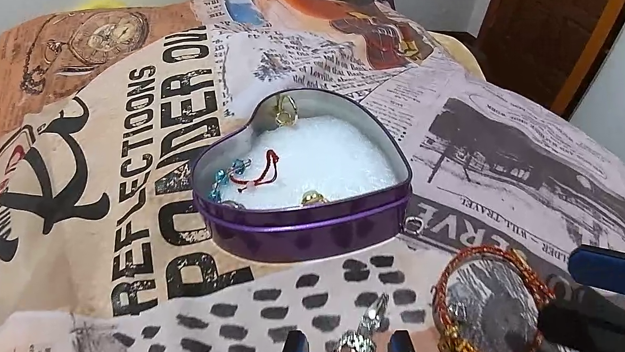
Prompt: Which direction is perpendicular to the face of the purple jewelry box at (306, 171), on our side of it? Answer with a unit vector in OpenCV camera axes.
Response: [-0.11, -0.75, -0.65]

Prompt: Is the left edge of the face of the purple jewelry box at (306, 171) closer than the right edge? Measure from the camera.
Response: no

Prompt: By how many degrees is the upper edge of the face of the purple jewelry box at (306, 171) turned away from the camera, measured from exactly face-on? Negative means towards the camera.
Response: 50

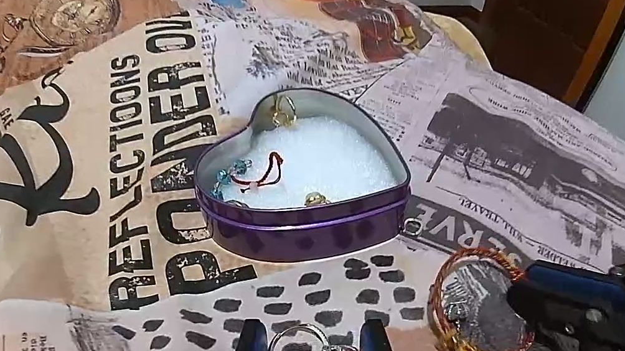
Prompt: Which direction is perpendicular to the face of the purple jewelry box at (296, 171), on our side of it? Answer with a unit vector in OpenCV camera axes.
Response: [-0.08, -0.76, -0.65]

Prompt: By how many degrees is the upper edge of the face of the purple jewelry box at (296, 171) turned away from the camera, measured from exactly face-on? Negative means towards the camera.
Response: 50

